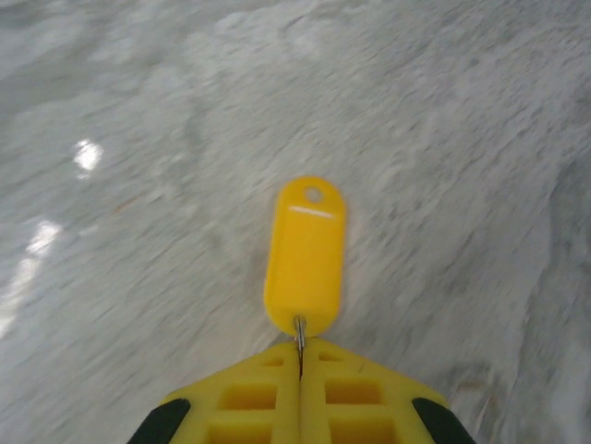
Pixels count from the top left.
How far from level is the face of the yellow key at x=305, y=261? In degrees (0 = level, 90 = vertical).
1 deg
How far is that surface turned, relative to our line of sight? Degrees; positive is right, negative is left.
11
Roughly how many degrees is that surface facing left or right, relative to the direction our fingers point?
right by 13 deg
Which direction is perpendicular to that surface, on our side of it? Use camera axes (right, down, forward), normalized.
[0.17, -0.19, -0.97]
